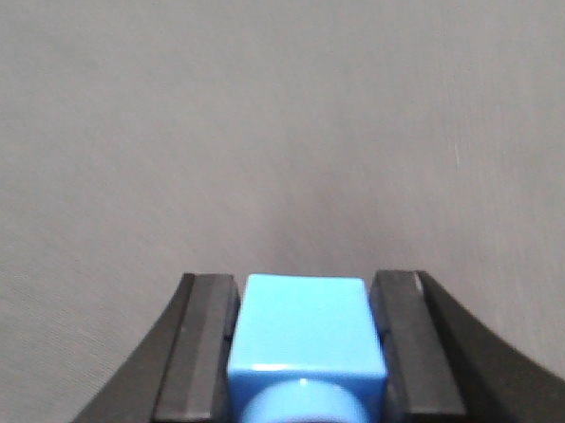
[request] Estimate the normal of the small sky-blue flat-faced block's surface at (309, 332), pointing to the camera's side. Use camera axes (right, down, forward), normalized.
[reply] [0.05, -0.90, -0.43]
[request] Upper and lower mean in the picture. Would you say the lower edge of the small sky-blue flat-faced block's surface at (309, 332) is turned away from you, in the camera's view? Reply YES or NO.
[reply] NO
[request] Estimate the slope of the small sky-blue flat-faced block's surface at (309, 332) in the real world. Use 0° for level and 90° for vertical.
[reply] 39 degrees.
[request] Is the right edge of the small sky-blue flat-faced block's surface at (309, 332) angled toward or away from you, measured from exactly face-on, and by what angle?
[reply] Away from me by 7 degrees.
